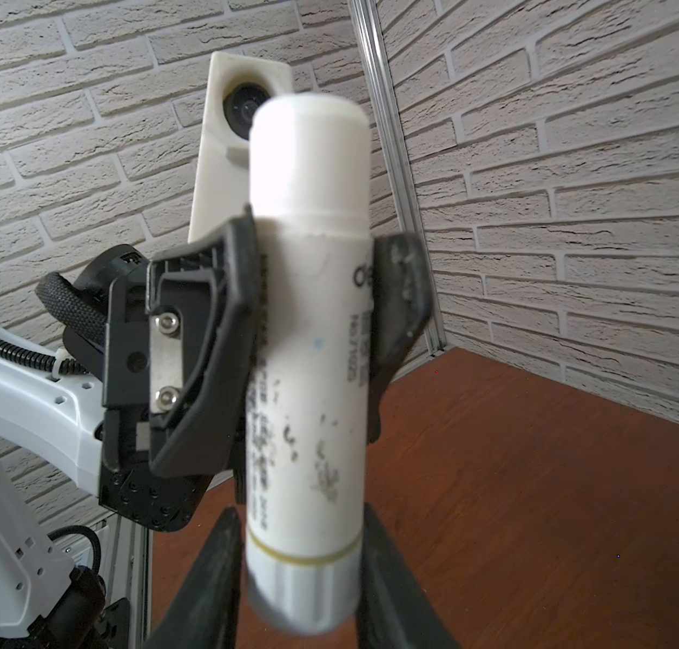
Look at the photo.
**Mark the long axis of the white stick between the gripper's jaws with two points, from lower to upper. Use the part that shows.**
(300, 634) and (320, 93)

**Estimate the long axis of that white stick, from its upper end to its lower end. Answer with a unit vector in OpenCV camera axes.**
[-0.05, 0.99, 0.15]

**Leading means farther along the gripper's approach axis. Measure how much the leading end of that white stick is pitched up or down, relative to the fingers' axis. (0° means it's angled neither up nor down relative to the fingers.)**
up by 71 degrees

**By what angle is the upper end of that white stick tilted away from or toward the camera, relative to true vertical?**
away from the camera by 7 degrees

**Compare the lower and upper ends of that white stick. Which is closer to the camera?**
the upper end

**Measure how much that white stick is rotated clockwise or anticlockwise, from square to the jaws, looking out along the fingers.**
clockwise by 2 degrees

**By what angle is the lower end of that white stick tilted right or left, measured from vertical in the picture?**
left by 2 degrees

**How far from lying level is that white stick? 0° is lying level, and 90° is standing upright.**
67 degrees

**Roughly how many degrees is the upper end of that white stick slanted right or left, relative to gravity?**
right by 22 degrees

